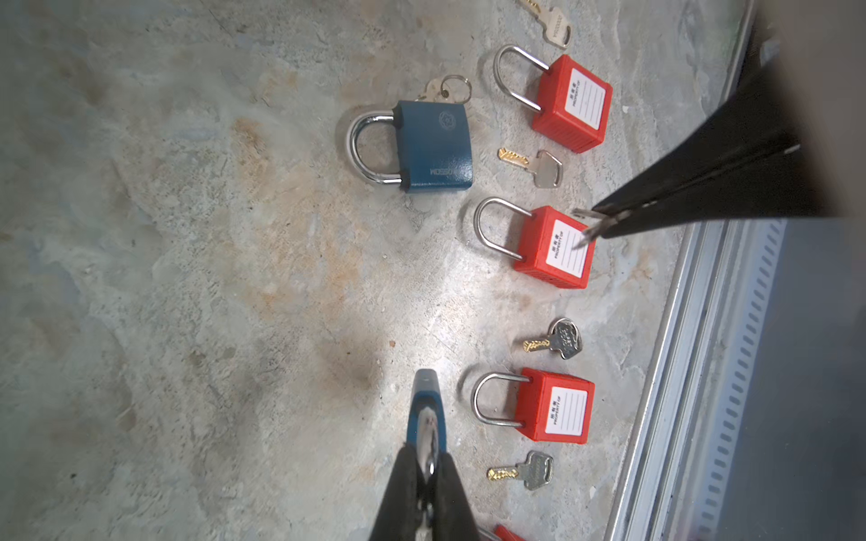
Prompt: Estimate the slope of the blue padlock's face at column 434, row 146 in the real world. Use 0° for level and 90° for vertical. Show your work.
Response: Normal (right, down, forward): (0.36, -0.04, -0.93)
Up: (0.38, -0.04, -0.92)
Result: 1°

